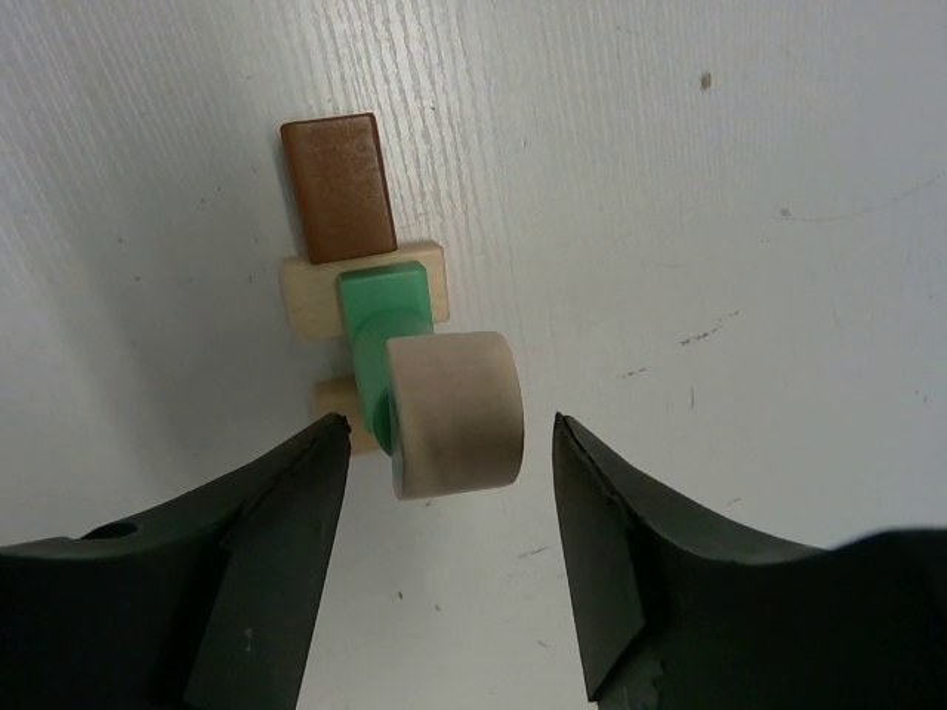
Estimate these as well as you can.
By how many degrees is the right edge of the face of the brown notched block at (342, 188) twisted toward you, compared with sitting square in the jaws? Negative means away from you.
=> -13
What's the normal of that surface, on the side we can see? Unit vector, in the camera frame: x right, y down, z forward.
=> (0.21, 0.34, -0.91)
